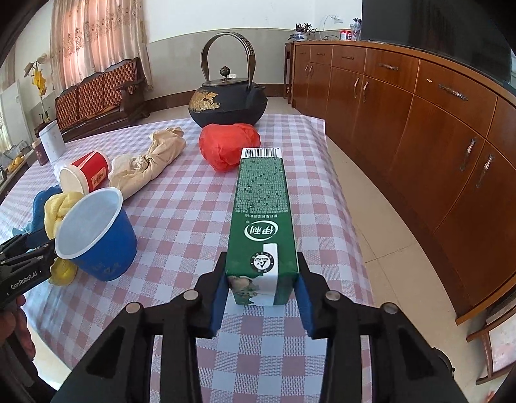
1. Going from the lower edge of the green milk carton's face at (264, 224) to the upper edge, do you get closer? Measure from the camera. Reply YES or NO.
NO
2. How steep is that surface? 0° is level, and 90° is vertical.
2°
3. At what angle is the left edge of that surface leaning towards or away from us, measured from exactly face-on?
2° away from us
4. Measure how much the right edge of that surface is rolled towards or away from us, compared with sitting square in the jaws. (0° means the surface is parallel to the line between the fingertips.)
2° towards us
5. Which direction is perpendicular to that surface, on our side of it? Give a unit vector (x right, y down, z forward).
[-0.05, -0.73, -0.68]
